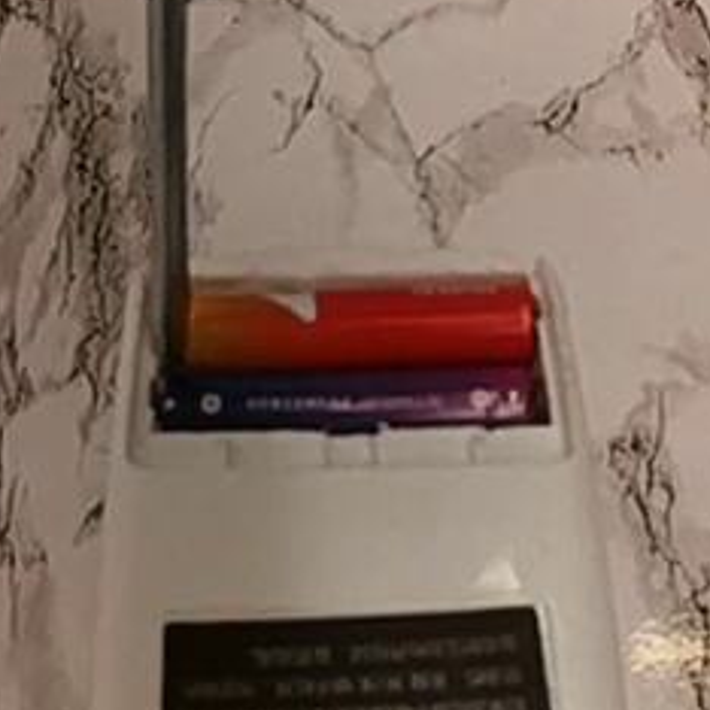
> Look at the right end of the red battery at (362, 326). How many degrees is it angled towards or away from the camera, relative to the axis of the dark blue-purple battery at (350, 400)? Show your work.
Ends: right (535, 321); left (188, 330)
Axis, left to right (right, down, forward): [1.00, -0.03, 0.04]
Other ends: right (544, 397); left (156, 402)
Other axis, left to right: [1.00, -0.01, 0.03]
Result: 1 deg away from the camera
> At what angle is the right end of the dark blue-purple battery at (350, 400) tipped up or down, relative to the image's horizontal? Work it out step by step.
Ends: right (544, 397); left (156, 402)
Result: 1 deg up
